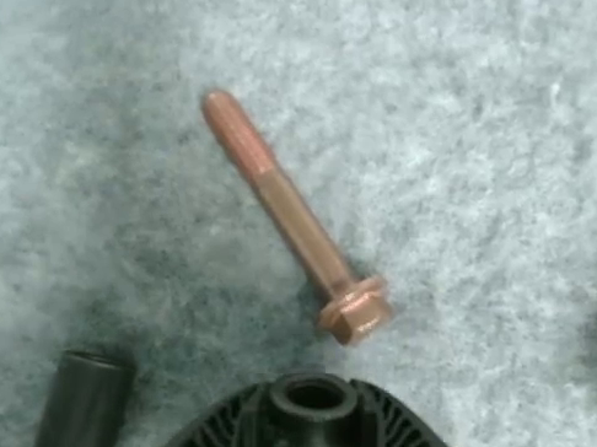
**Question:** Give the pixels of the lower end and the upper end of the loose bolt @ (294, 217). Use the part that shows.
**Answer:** (370, 332) and (210, 90)

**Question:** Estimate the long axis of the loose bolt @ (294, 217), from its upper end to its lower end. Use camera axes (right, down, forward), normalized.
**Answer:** [0.52, 0.78, -0.36]

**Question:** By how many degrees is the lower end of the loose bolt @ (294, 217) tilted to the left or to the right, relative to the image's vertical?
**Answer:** right by 34°

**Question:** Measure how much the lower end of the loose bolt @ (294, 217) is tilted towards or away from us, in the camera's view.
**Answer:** towards by 23°

